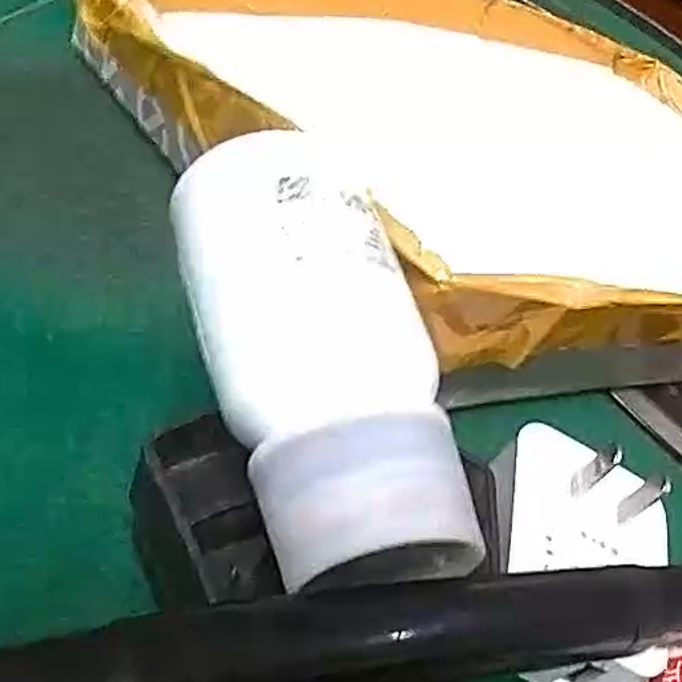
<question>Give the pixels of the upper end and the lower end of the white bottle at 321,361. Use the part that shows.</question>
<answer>243,136 and 387,594</answer>
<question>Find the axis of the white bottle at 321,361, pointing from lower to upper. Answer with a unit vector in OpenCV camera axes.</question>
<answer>(-0.25, -0.83, 0.49)</answer>
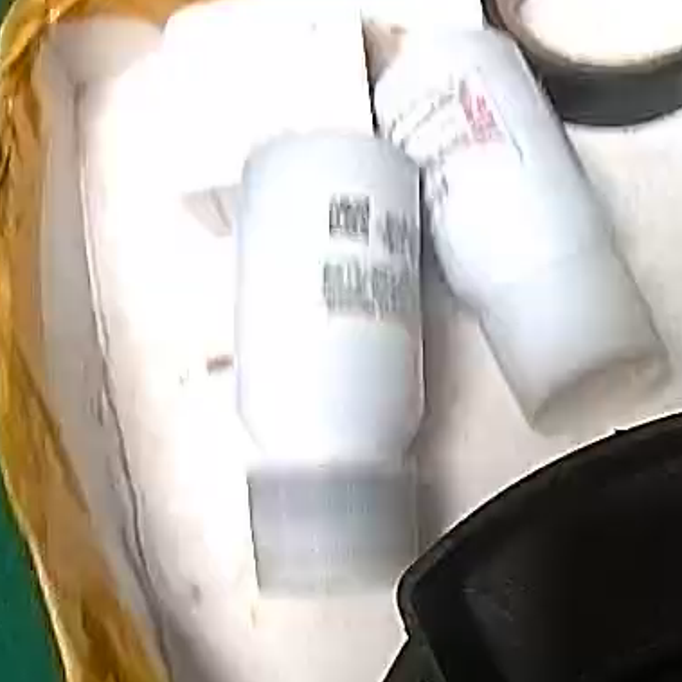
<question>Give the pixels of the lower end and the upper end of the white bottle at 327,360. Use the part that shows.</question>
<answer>329,591 and 337,130</answer>
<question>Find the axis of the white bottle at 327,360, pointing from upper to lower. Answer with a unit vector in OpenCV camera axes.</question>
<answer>(-0.02, 0.99, -0.17)</answer>
